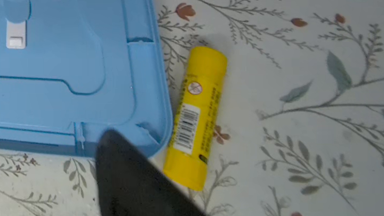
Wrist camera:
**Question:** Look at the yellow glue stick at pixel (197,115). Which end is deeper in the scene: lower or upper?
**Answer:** upper

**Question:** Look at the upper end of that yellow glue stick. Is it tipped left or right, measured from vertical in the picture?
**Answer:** right

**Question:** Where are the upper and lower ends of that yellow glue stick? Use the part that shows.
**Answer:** (212,48) and (181,185)

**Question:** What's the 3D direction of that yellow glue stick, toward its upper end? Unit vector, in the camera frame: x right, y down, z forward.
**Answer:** x=0.29, y=-0.91, z=0.29

